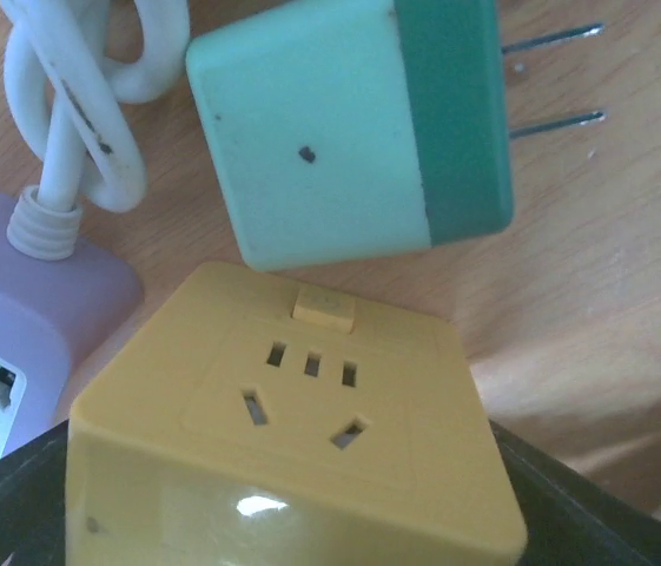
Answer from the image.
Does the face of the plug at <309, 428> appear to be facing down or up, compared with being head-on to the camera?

Up.

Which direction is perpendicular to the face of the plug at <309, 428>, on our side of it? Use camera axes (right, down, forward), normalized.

(0.23, -0.88, -0.43)

